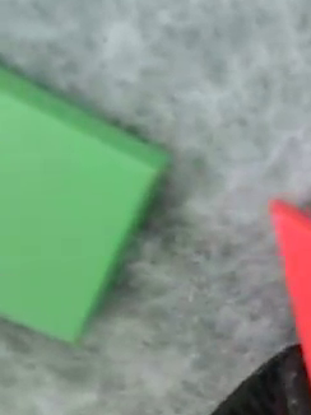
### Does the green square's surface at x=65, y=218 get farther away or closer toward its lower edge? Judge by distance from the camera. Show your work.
Normal (right, down, forward): x=-0.25, y=0.35, z=-0.90
Result: Farther away.

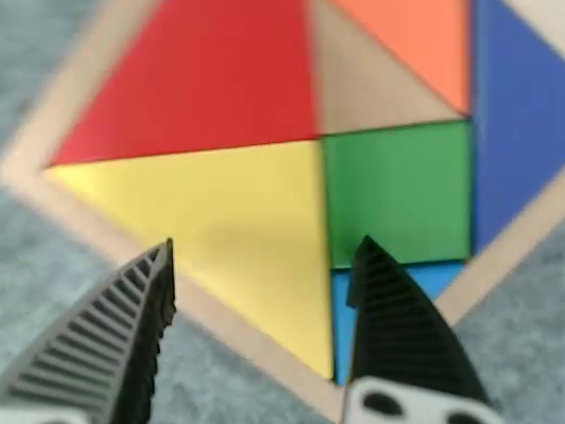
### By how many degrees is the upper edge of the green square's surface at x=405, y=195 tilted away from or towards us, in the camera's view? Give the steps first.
Normal (right, down, forward): x=0.11, y=0.32, z=-0.94
Result: 18° towards.

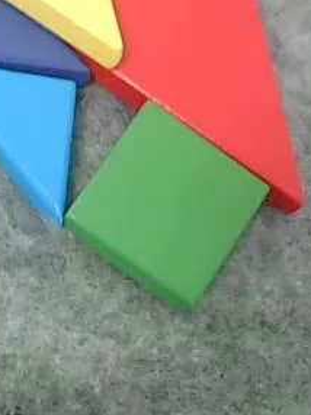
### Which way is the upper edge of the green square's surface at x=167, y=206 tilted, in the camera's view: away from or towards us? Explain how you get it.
Normal (right, down, forward): x=0.29, y=-0.32, z=-0.90
Result: Away.

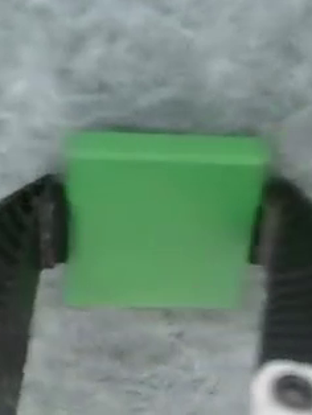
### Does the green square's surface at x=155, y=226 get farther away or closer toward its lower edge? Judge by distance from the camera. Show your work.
Normal (right, down, forward): x=0.02, y=0.64, z=-0.76
Result: Farther away.

